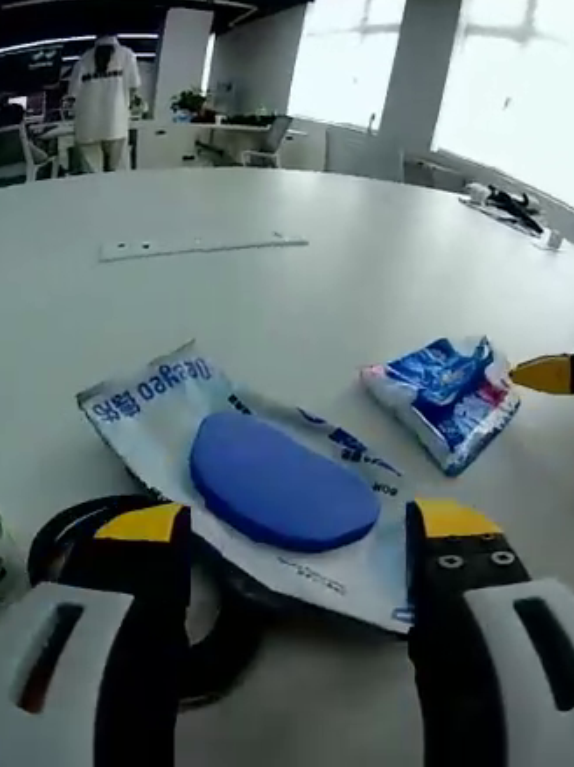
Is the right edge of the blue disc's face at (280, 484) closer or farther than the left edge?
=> Farther.
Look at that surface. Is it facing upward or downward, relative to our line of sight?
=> Upward.
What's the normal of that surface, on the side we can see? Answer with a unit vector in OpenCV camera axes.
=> [0.30, -0.83, -0.47]
